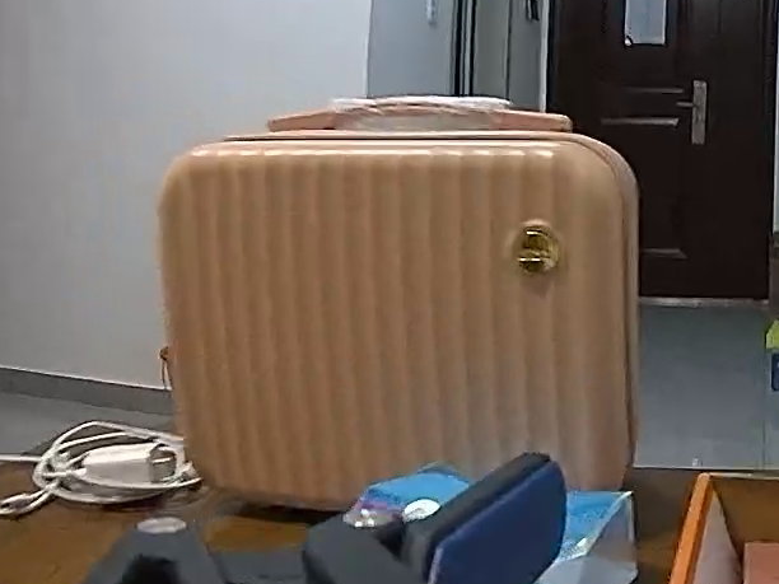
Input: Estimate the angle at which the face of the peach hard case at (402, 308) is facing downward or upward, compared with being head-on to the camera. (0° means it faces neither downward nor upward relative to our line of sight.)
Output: Down by 11°.
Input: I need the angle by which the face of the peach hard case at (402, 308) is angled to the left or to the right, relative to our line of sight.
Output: Left by 19°.
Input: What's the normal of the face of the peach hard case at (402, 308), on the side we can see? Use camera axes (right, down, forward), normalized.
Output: x=-0.33, y=0.17, z=-0.93
